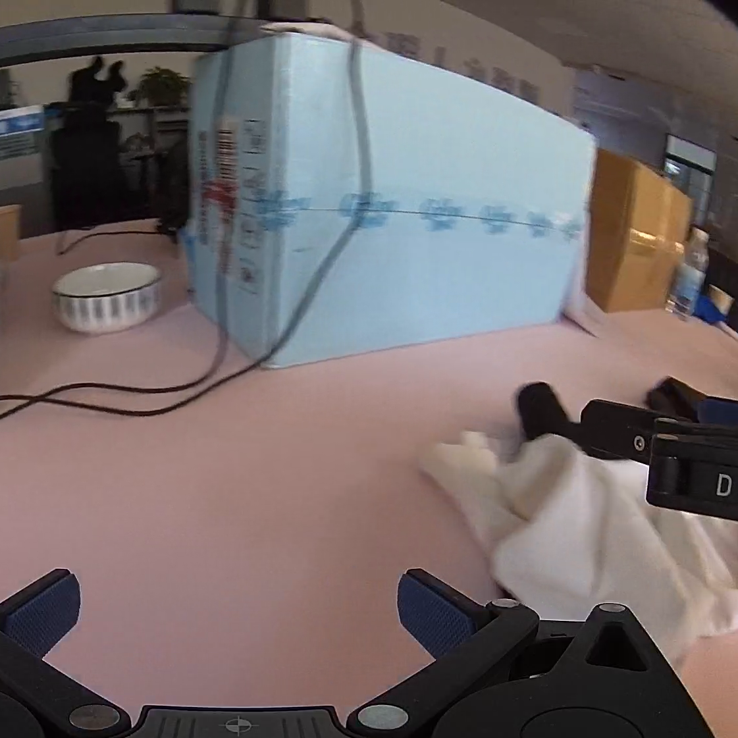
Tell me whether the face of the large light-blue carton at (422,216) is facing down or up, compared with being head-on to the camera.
down
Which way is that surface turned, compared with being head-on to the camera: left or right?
right
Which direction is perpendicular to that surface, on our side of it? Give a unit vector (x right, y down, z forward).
(0.60, 0.46, -0.66)
